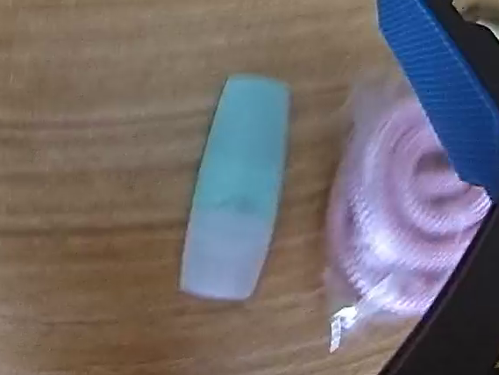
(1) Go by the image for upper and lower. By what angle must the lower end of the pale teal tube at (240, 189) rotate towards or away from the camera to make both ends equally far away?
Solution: turn it 5 deg away from the camera
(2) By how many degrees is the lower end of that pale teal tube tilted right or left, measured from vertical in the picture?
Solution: 12 deg left
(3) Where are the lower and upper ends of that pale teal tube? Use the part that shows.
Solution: (214, 300) and (261, 75)
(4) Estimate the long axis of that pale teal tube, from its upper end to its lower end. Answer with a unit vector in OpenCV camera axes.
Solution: (-0.16, 0.98, -0.09)
